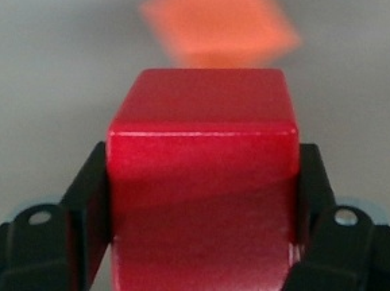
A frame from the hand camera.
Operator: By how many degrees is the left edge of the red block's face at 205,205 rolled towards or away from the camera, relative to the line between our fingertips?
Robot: 2° away from the camera
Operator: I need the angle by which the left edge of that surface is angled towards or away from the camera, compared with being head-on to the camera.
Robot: 6° away from the camera
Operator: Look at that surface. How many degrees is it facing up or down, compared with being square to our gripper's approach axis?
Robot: 3° down
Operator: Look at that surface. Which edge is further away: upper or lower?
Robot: the lower edge
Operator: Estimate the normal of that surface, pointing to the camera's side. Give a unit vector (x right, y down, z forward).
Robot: [-0.11, 0.44, -0.89]
